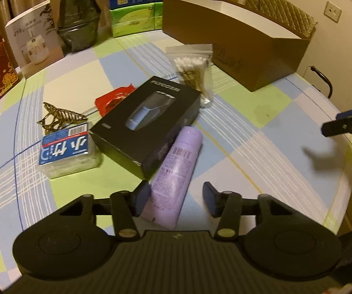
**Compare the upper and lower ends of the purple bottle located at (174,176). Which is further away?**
the upper end

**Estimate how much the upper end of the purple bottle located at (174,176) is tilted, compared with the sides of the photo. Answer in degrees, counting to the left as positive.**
-20

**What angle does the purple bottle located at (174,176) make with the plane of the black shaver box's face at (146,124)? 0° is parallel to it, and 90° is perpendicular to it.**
8 degrees

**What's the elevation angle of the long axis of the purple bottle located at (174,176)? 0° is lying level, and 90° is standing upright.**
6 degrees

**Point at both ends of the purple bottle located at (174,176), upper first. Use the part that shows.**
(192,127) and (156,224)

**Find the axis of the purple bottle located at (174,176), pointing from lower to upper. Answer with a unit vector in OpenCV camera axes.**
x=0.33, y=-0.84, z=0.42

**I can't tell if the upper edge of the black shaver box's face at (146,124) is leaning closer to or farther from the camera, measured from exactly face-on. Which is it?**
farther from the camera

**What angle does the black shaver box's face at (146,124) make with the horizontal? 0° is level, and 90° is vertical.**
2 degrees

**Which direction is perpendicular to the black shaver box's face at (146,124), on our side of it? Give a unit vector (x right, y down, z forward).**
x=0.05, y=-0.55, z=-0.83

